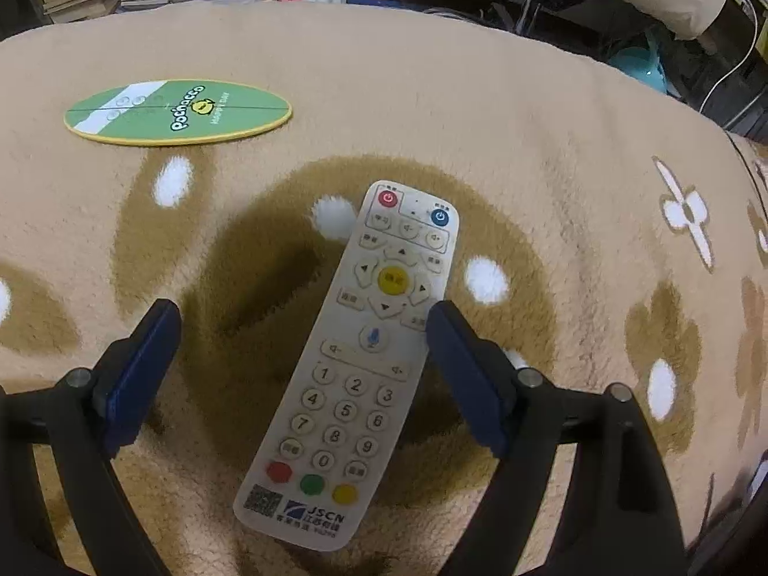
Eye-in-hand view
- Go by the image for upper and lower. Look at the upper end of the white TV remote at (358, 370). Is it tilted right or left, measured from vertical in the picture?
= Right
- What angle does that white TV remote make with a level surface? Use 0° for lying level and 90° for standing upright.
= 0°
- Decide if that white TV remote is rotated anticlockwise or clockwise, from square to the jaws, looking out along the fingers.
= Clockwise
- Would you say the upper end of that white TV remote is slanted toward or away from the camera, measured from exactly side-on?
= Away
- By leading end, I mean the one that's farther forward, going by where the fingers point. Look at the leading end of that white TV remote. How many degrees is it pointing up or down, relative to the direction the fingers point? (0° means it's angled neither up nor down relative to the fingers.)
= Up by 45°
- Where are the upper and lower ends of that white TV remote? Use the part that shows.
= (412, 186) and (285, 543)
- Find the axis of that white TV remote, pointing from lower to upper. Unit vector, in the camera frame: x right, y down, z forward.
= x=0.26, y=-0.90, z=0.35
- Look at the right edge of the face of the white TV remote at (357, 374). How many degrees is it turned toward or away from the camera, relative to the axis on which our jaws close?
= Toward by 4°
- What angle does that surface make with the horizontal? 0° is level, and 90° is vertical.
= 4°
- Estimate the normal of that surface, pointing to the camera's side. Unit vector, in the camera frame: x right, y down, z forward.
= x=0.14, y=-0.32, z=-0.94
